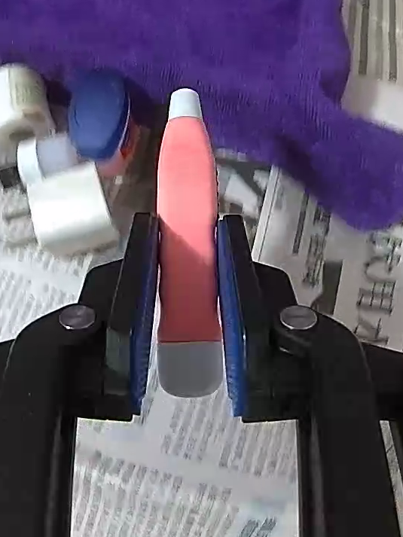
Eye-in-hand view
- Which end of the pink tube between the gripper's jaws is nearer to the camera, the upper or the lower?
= lower
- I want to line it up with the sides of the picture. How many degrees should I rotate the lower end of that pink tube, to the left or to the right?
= turn it 1 deg left
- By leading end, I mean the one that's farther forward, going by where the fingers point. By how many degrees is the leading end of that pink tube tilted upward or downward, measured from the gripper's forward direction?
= 41 deg up
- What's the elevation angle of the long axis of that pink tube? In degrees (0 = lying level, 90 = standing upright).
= 1 deg
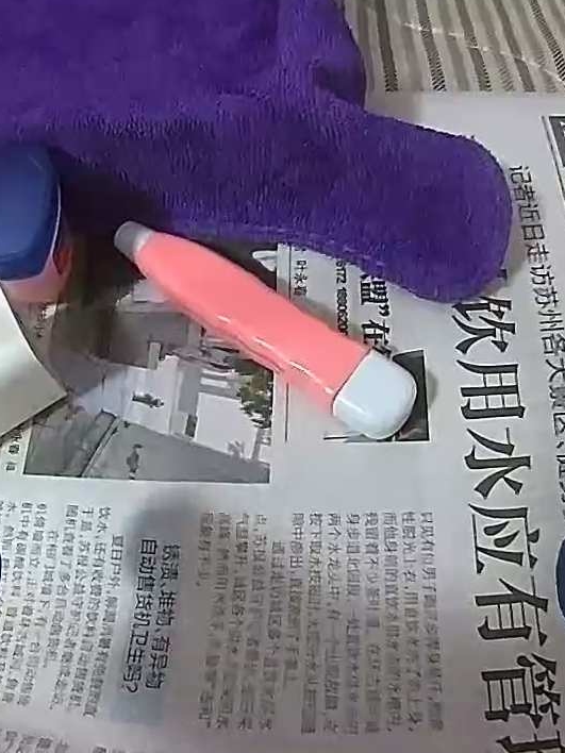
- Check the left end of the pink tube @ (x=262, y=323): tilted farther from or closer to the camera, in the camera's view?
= farther
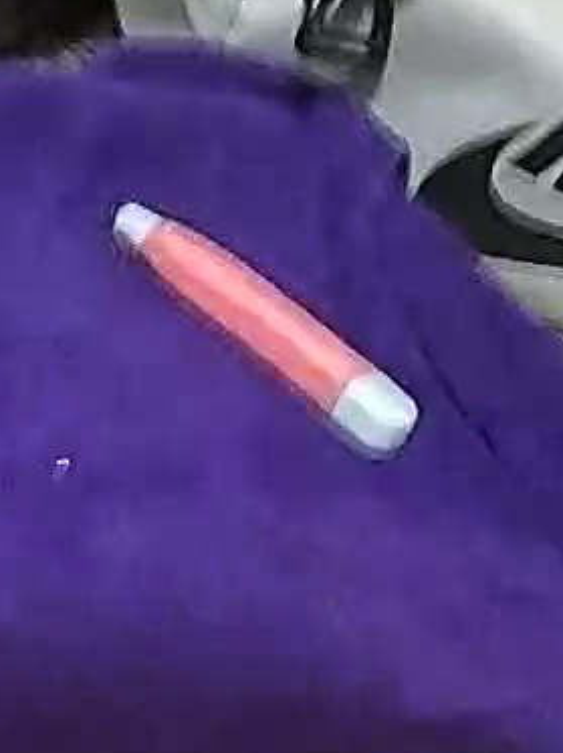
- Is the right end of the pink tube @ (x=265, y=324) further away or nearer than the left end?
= nearer
